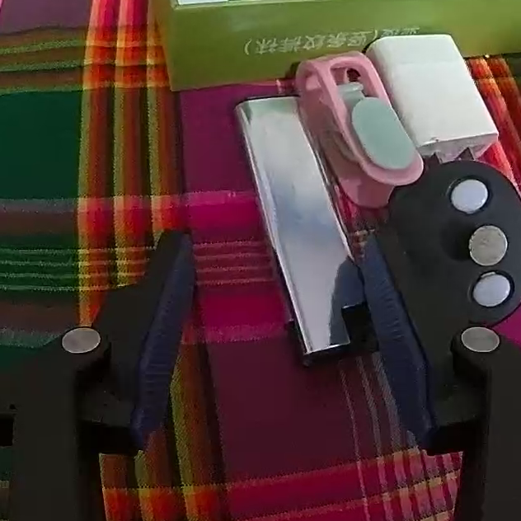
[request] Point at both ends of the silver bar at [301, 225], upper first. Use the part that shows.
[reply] [265, 96] and [337, 354]
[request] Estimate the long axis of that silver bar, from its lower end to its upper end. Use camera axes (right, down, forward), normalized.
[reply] [-0.21, -0.92, 0.32]
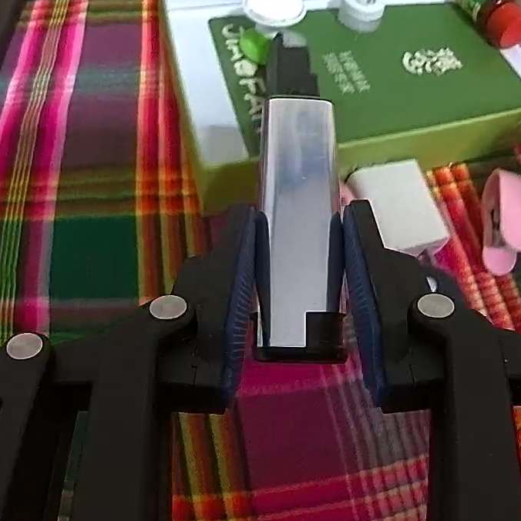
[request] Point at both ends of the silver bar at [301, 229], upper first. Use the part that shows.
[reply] [299, 96] and [302, 361]
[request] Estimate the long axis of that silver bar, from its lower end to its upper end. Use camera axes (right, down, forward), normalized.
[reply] [0.03, -0.96, 0.29]
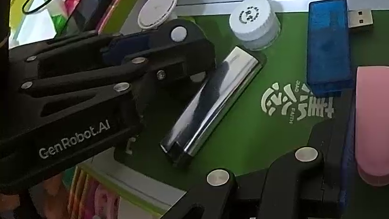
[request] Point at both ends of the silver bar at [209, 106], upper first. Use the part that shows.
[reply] [250, 51] and [171, 162]
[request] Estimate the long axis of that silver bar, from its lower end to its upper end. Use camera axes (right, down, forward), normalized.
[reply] [0.61, -0.79, -0.02]
